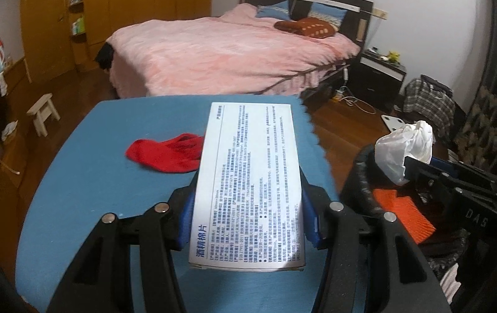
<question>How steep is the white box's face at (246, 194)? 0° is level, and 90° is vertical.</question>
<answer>15 deg</answer>
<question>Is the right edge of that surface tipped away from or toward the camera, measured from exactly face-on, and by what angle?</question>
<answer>away from the camera by 1 deg</answer>
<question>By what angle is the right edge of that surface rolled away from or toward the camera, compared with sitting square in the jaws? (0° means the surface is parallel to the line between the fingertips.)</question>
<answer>away from the camera by 1 deg</answer>
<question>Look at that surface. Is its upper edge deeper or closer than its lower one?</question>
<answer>deeper</answer>
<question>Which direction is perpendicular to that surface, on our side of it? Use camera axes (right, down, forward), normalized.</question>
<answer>(0.03, -0.47, -0.88)</answer>
